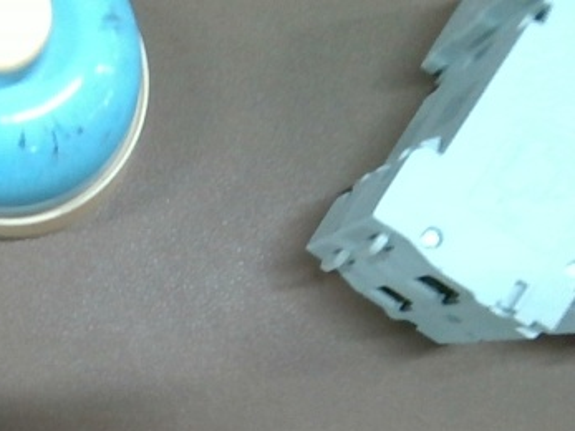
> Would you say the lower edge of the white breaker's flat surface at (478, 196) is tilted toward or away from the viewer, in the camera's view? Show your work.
Normal (right, down, forward): x=0.33, y=-0.22, z=-0.92
Result: Toward the viewer
